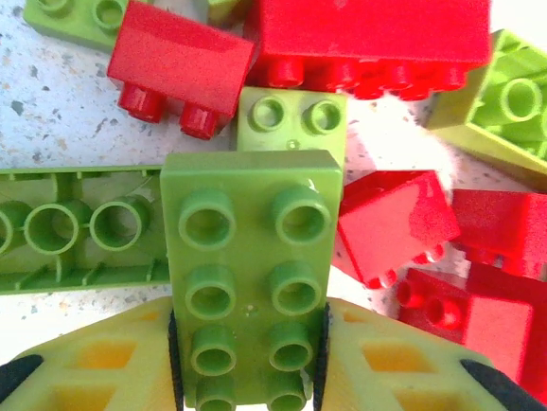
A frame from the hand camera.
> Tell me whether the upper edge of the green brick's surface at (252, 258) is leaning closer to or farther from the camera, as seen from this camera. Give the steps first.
Normal (right, down, forward): [0.15, 0.43, -0.89]
Result: closer
